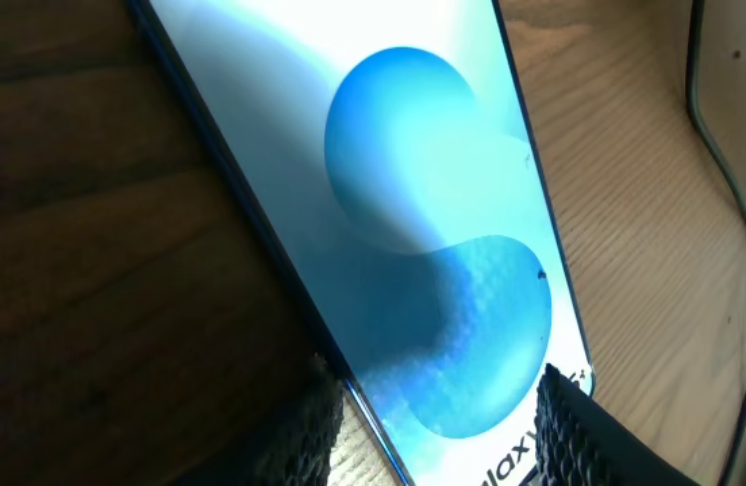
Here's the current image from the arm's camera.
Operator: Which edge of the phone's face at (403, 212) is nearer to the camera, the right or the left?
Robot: The left edge.
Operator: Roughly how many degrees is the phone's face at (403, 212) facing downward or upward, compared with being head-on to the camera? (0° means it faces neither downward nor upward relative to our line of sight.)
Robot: Downward by 3 degrees.
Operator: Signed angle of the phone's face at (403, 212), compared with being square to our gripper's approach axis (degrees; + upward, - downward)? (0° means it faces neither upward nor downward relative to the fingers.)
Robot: 19
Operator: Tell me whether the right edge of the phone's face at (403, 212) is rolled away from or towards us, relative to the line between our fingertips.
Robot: Away from us.
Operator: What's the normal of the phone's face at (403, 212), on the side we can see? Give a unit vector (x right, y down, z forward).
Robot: x=0.48, y=0.10, z=-0.87
